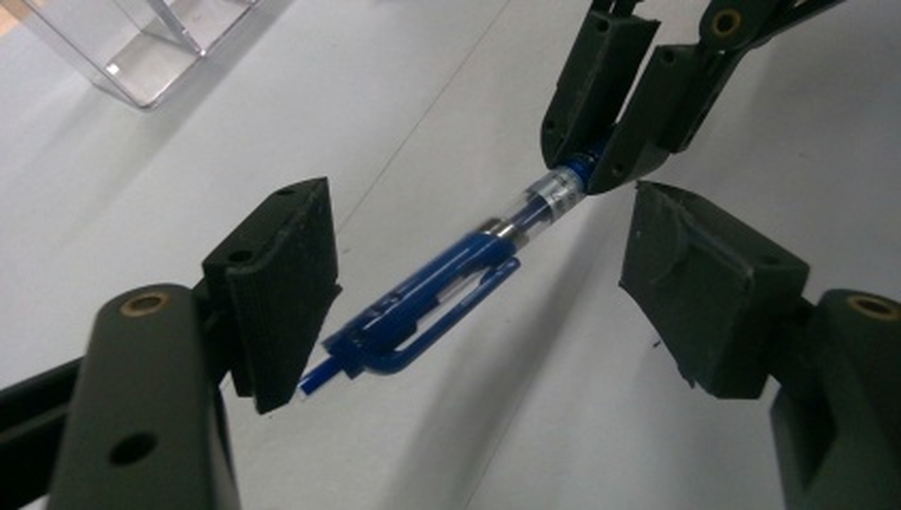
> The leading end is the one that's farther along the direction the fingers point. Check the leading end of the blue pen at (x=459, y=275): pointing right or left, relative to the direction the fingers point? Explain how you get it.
Ends: right (x=609, y=153); left (x=308, y=399)
Axis, left to right (right, down, forward): [0.75, -0.60, 0.29]
Fingers: [0.00, -0.30, 0.95]
Result: Right
